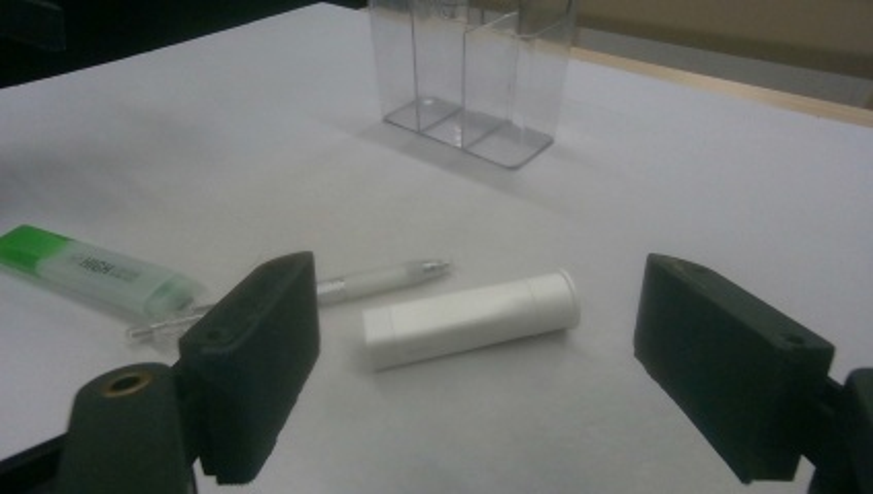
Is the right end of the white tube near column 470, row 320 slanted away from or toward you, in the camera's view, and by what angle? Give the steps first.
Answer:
Ends: right column 578, row 296; left column 363, row 343
Axis, left to right (right, down, forward): x=0.97, y=-0.19, z=0.13
Result: 10 degrees away from me
